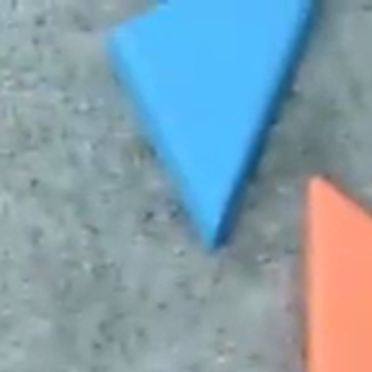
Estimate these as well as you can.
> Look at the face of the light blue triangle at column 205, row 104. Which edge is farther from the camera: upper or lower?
the upper edge
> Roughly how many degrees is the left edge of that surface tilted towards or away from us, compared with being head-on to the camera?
0 degrees
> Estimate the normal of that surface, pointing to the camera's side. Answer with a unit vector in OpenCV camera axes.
[-0.01, -0.49, -0.87]
